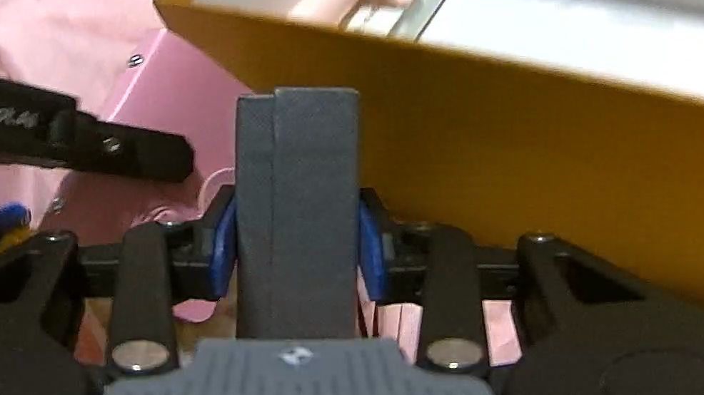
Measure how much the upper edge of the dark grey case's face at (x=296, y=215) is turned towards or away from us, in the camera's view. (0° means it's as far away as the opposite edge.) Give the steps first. Normal (right, down, forward): [0.09, 0.01, -1.00]
Result: Towards by 2 deg
